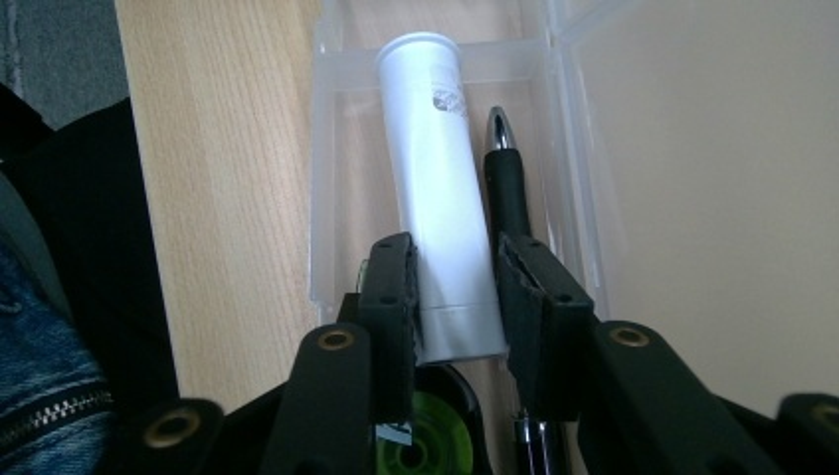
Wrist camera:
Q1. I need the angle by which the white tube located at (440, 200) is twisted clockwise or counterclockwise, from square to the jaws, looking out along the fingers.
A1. 11 degrees counterclockwise

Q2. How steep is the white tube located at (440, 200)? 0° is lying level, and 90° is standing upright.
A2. 1 degree

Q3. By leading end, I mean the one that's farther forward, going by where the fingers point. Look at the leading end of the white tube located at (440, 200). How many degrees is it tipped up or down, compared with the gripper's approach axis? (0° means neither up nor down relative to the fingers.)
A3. 58 degrees up

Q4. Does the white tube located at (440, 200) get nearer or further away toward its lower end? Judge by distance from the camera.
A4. Nearer

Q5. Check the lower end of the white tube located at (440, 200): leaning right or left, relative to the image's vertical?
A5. Right

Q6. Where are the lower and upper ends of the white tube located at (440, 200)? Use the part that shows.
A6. (469, 358) and (411, 34)

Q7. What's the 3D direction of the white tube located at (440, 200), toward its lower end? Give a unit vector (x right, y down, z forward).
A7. [0.16, 0.96, -0.24]

